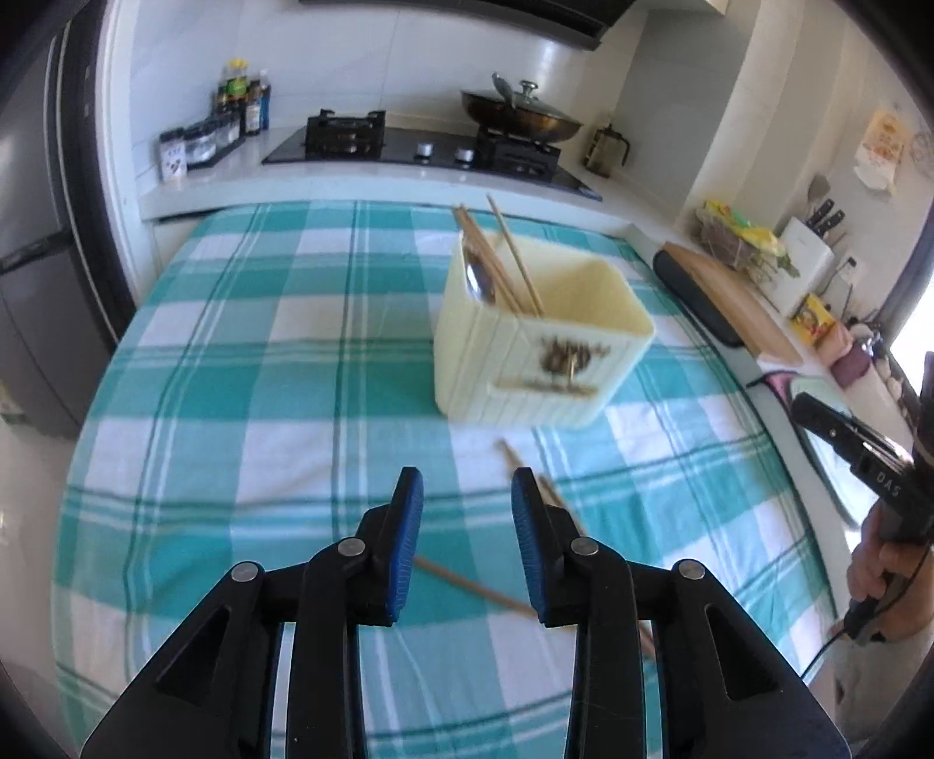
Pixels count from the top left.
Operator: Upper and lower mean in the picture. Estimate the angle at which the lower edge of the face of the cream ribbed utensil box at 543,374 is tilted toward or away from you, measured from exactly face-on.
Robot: away by 50 degrees
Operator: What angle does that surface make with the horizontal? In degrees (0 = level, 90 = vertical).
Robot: 90 degrees
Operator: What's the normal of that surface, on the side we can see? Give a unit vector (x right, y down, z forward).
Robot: [0.07, 0.76, -0.65]
